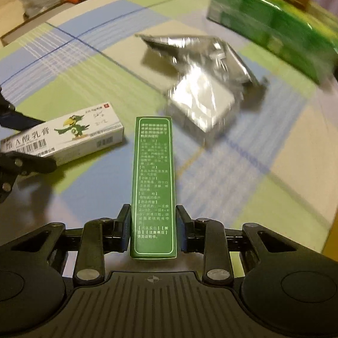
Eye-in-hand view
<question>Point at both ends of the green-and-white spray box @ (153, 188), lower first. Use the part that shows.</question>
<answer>(153, 258) and (153, 116)</answer>
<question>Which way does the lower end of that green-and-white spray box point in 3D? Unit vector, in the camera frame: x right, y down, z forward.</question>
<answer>x=0.03, y=0.91, z=-0.42</answer>
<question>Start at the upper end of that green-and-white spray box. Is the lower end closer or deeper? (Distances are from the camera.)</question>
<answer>closer</answer>
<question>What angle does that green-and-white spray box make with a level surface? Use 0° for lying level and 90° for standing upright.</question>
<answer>0°</answer>
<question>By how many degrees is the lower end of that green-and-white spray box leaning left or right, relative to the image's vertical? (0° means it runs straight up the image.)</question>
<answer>0°</answer>
